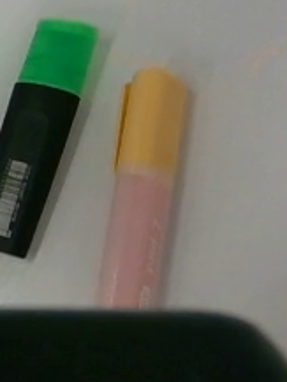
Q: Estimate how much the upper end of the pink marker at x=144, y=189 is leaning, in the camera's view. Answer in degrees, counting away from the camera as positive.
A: 11
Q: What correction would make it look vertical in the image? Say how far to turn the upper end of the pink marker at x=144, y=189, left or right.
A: Turn it left by 7 degrees.
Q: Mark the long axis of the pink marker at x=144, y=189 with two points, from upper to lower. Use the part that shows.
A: x=159, y=69 and x=128, y=312
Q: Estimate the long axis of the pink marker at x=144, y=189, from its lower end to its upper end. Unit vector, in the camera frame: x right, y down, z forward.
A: x=0.14, y=-0.97, z=0.18
